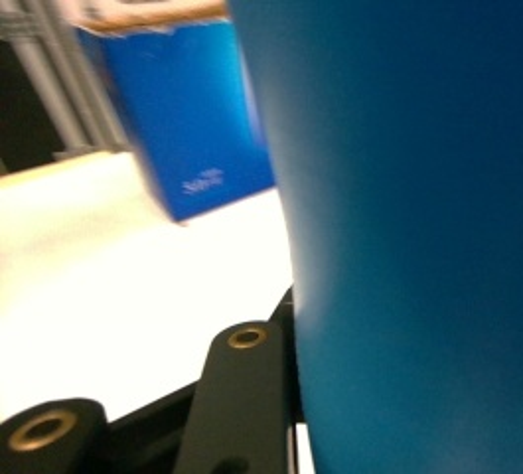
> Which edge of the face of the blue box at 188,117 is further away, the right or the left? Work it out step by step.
Normal (right, down, forward): [0.40, 0.43, -0.81]
Result: right
